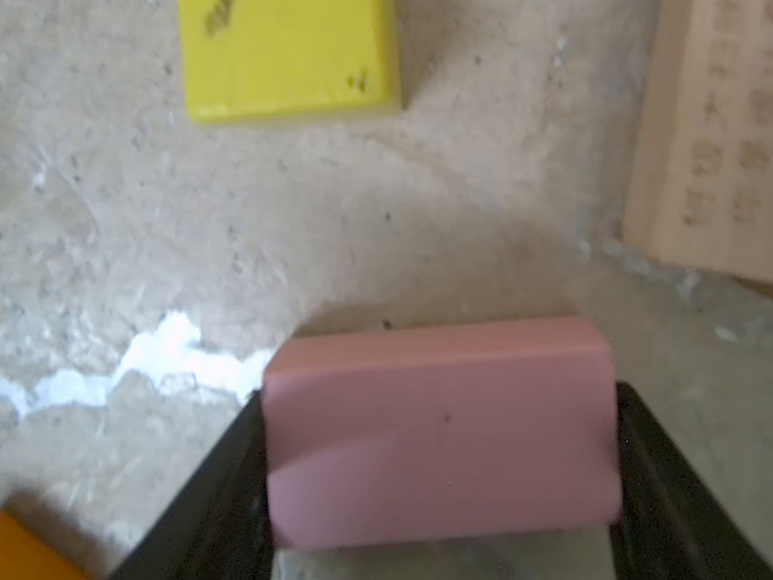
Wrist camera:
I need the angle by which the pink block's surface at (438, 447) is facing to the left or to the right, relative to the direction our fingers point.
To the left by 2 degrees

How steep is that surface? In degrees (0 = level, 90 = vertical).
4 degrees

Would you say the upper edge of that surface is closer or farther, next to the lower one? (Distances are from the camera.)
Closer

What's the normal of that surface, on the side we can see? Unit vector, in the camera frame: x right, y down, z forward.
x=-0.11, y=0.20, z=-0.97

